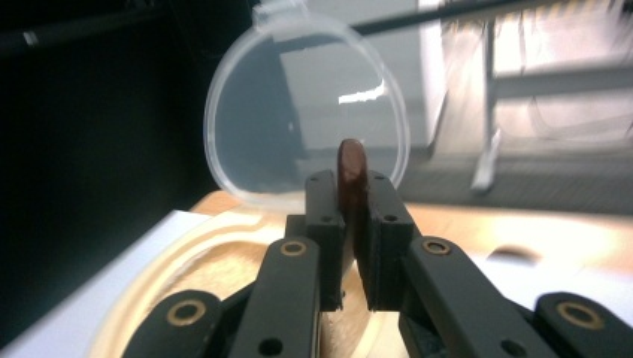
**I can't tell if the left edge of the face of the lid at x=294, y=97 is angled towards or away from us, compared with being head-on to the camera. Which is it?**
away

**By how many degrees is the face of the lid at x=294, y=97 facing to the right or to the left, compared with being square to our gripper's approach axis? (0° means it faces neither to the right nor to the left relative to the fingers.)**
32° left

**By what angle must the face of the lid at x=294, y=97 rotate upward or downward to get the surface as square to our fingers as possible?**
turn it 1° down

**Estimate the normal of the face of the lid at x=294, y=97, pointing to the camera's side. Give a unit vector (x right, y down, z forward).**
x=-0.53, y=0.24, z=-0.82

